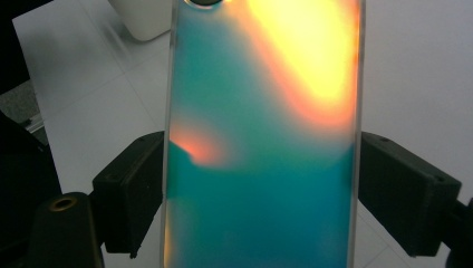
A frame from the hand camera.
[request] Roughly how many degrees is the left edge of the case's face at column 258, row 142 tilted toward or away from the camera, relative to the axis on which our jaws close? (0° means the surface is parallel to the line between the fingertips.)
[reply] 2 degrees away from the camera
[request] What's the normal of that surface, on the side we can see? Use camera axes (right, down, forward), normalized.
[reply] [-0.02, -0.01, -1.00]
